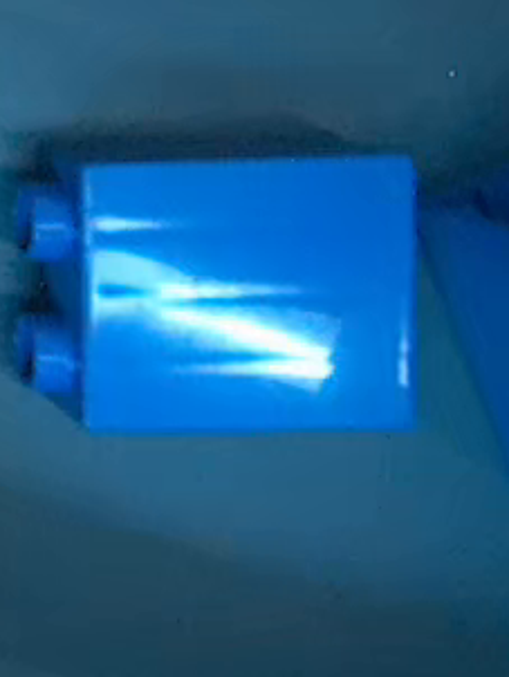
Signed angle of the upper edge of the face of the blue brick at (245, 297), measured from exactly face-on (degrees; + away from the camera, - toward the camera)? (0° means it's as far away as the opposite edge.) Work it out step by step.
Normal (right, down, forward): x=0.41, y=0.20, z=-0.89
Result: -11
